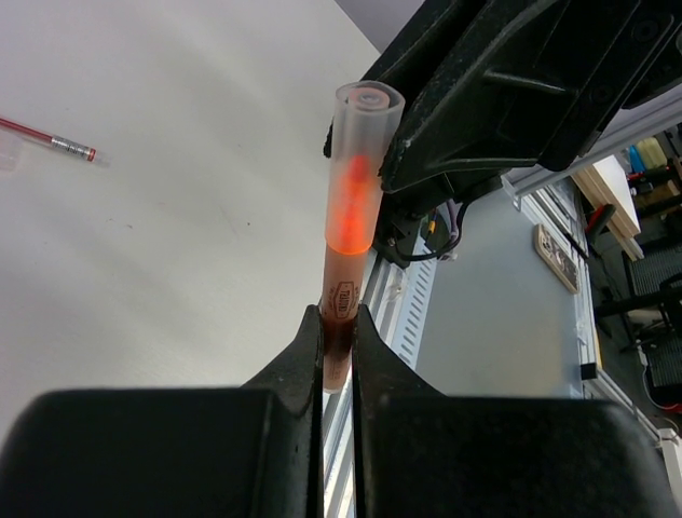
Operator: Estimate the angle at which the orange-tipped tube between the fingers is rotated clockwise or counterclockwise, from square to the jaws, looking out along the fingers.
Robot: 5° clockwise
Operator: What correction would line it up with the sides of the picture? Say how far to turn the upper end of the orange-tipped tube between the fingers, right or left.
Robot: turn it 7° left
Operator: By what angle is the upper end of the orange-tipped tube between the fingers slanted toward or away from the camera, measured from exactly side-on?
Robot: 44° toward the camera
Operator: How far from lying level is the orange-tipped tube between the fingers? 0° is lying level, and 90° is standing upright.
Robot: 49°
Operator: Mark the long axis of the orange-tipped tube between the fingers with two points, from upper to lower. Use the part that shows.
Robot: (367, 81) and (330, 392)
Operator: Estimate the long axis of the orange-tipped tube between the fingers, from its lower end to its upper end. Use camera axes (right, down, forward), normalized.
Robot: (0.08, -0.76, -0.65)
